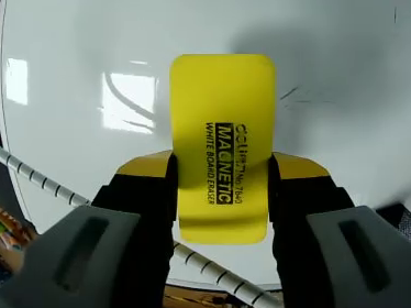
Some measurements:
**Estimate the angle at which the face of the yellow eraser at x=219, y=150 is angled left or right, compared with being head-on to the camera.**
0 degrees

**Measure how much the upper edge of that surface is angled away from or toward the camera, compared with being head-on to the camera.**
toward the camera by 18 degrees

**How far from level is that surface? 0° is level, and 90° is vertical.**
6 degrees

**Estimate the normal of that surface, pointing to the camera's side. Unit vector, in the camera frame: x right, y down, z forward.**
[-0.07, 0.33, -0.94]

